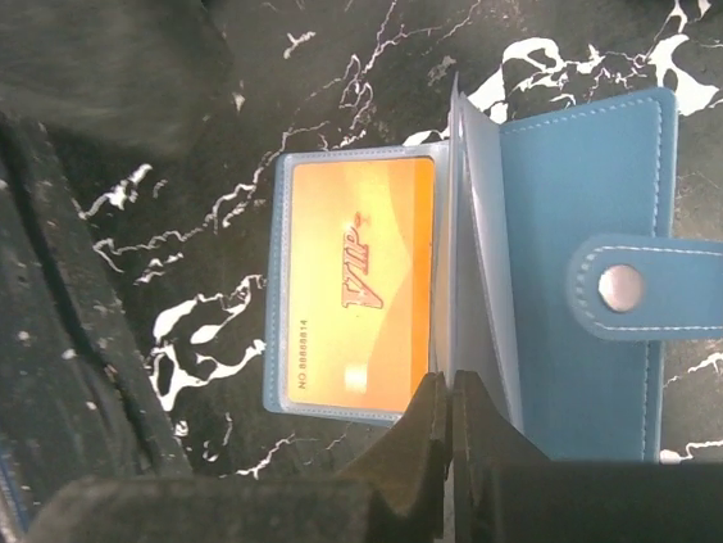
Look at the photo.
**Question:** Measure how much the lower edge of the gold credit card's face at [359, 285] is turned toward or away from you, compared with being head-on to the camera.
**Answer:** Toward by 3°

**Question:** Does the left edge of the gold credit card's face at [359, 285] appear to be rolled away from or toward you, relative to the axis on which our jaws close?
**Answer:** Away

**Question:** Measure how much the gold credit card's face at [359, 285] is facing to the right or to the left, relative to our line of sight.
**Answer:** Left by 27°

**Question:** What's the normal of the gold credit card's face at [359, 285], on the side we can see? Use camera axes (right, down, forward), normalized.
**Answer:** x=-0.45, y=-0.07, z=-0.89

